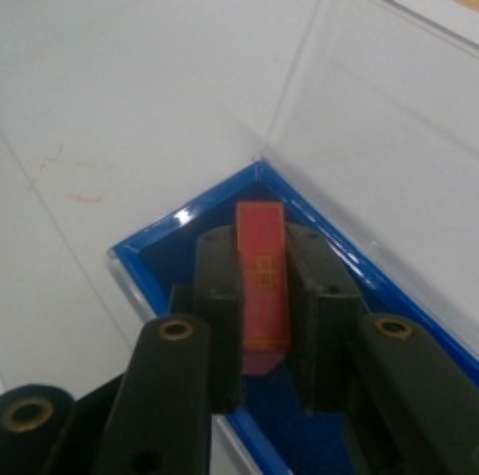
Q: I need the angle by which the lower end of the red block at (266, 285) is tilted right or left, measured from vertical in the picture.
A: 5 degrees right
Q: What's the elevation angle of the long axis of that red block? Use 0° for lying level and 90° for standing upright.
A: 6 degrees
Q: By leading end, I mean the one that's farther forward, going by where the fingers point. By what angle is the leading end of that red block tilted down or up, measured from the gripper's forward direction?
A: 46 degrees up
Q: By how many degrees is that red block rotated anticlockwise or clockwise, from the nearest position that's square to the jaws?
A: 3 degrees anticlockwise
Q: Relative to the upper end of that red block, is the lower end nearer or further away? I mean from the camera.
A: nearer
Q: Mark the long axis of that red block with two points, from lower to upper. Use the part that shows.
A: (274, 372) and (258, 201)
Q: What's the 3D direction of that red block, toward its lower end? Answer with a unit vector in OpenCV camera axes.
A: [0.06, 0.90, -0.44]
